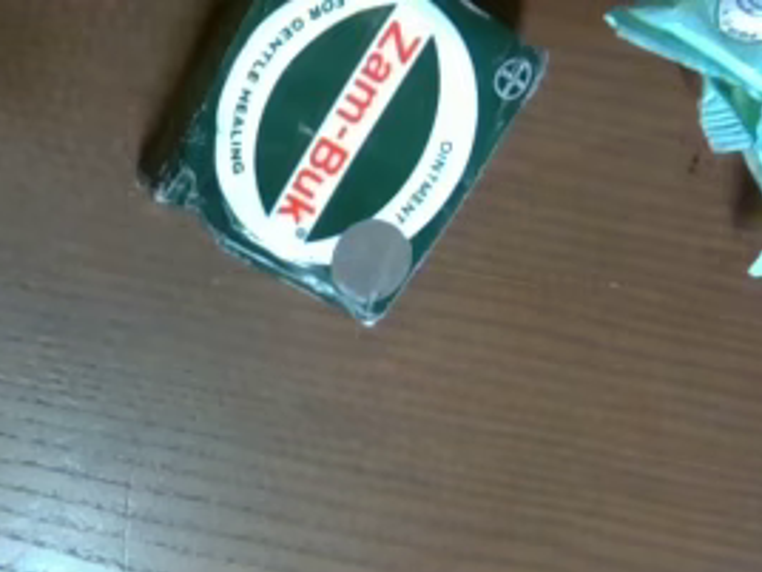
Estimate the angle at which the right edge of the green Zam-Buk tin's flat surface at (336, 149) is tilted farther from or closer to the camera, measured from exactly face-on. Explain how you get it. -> Normal (right, down, forward): x=0.27, y=0.25, z=-0.93
Result: 13 degrees farther.
